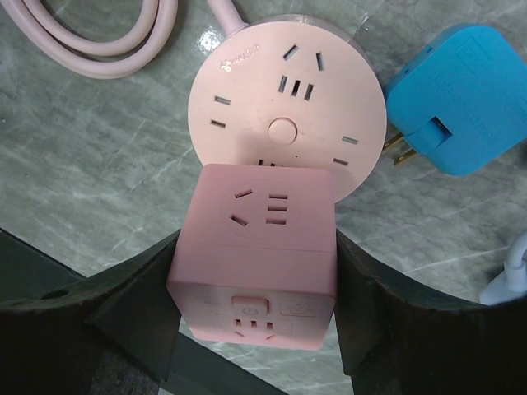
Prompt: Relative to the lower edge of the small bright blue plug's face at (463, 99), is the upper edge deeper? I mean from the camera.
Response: no

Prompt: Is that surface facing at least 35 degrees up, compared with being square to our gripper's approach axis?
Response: no

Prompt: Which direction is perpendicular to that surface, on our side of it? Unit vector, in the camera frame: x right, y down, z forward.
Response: [-0.19, 0.54, -0.82]

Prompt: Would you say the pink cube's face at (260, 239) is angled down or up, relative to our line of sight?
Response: up

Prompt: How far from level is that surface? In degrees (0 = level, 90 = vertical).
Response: 73 degrees

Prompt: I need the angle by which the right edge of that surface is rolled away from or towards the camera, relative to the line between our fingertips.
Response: 2 degrees towards the camera

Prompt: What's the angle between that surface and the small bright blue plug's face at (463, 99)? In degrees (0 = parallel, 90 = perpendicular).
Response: 73 degrees

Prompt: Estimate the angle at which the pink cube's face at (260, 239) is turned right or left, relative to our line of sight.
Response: 4 degrees left

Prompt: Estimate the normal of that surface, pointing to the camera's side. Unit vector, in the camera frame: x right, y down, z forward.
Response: [-0.05, -0.64, -0.76]

